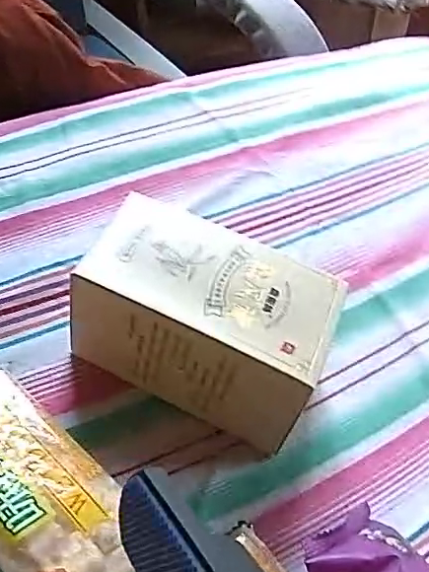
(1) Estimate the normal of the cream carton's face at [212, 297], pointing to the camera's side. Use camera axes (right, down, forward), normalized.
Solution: x=0.16, y=-0.62, z=-0.77
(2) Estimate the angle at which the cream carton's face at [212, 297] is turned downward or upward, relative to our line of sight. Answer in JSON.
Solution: {"direction": "up", "degrees": 38}
